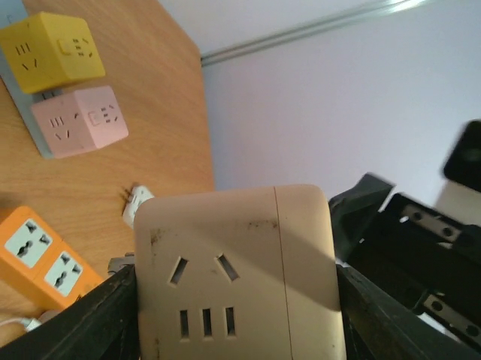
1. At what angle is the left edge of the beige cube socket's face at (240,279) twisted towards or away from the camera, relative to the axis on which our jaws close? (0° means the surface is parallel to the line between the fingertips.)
1° away from the camera
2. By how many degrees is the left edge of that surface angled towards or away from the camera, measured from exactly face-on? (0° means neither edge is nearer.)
2° away from the camera
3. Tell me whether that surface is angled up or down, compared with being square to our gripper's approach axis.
up
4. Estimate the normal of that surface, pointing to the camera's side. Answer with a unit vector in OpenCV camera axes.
x=-0.03, y=-0.17, z=-0.99
